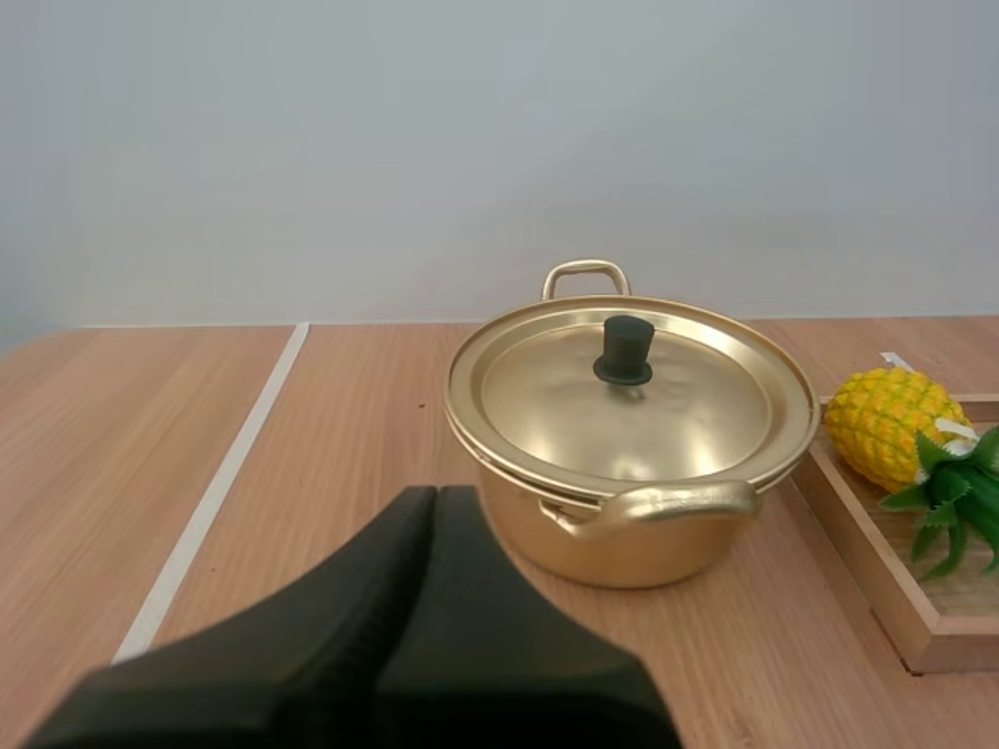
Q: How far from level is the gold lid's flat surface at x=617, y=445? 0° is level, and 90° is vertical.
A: 2 deg.
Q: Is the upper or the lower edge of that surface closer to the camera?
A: Lower.
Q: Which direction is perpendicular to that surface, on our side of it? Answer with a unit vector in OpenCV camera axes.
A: x=-0.04, y=-0.84, z=-0.54
